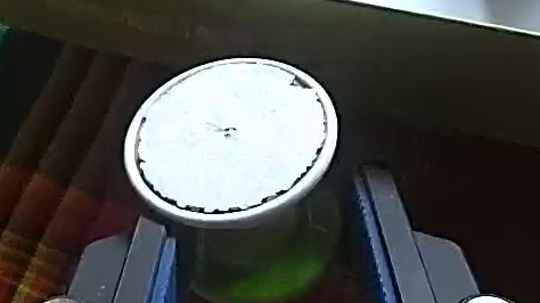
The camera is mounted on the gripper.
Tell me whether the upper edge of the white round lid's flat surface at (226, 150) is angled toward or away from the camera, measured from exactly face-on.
Away from the camera
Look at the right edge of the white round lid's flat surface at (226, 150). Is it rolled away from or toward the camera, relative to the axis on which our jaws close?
Toward the camera
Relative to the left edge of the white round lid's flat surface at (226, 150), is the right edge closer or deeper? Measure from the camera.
Closer
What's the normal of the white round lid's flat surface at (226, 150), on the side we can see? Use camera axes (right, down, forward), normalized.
[-0.13, -0.61, -0.79]
